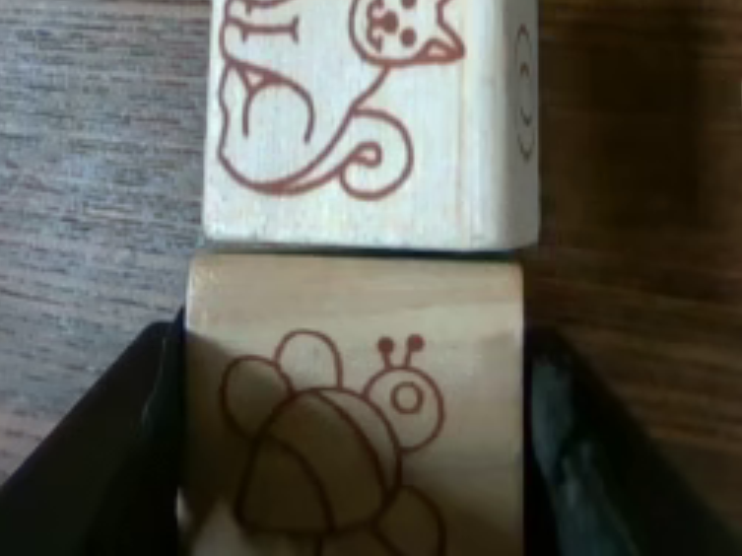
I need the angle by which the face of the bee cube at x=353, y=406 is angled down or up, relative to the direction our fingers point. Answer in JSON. {"direction": "up", "degrees": 34}
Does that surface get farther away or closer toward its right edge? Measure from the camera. Closer
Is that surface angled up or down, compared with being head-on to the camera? Down
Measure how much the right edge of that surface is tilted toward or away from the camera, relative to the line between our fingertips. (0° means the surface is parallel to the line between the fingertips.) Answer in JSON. {"direction": "toward", "degrees": 13}
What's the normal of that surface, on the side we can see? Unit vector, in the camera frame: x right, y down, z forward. (-0.21, 0.09, -0.97)
